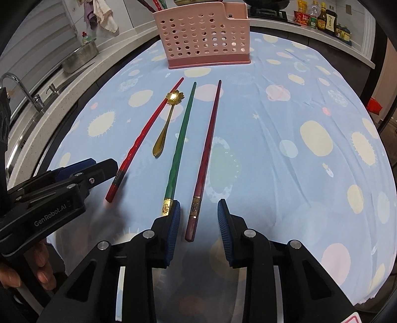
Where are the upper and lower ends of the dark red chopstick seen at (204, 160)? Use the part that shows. (220, 80) and (188, 241)
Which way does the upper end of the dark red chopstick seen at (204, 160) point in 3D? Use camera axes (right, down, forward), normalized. [0.19, -0.85, 0.49]
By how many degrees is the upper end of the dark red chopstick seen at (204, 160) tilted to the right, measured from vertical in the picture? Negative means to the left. 11
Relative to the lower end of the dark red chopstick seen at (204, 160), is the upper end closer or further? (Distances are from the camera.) Further.
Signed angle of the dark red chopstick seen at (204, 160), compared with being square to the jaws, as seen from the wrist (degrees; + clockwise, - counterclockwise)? 14
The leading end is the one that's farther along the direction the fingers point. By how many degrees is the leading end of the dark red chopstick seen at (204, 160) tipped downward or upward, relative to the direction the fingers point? Upward by 47°.
